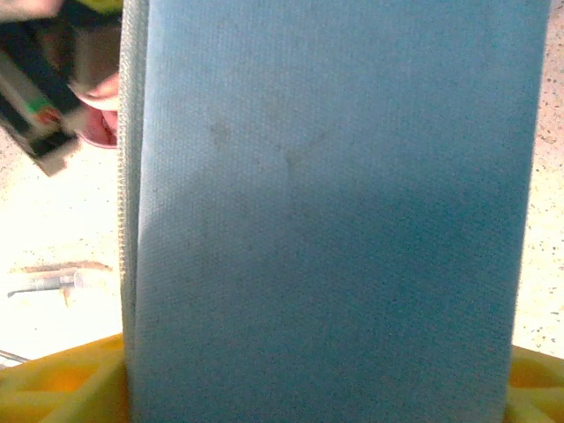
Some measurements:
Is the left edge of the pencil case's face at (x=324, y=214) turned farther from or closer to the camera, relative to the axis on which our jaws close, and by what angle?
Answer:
Farther by 4°.
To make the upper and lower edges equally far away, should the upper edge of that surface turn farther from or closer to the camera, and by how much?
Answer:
Turn it farther from the camera by 4°.
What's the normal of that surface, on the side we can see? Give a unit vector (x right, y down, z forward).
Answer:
(-0.09, 0.06, -0.99)
